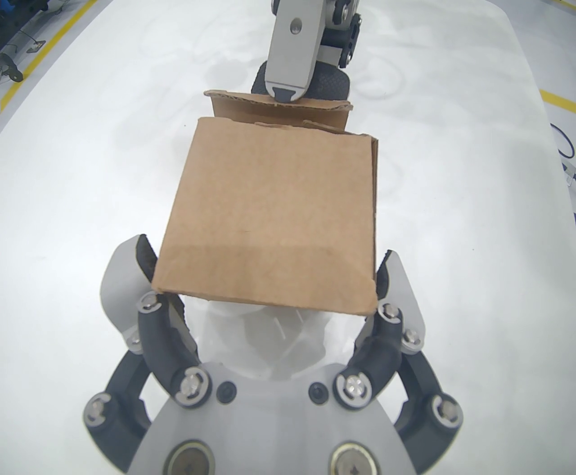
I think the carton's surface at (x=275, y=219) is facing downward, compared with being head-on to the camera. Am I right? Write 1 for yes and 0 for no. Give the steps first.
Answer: Normal (right, down, forward): (0.10, -0.33, -0.94)
Result: 0
